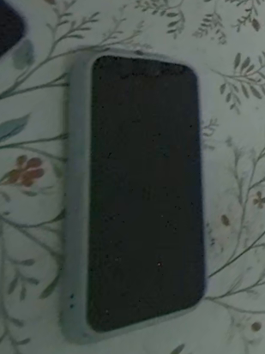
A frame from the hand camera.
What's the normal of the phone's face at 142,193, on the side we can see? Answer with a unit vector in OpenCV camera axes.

x=0.72, y=-0.25, z=-0.64

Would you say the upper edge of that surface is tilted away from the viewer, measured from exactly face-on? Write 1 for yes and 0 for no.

1

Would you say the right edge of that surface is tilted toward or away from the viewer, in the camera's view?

Away

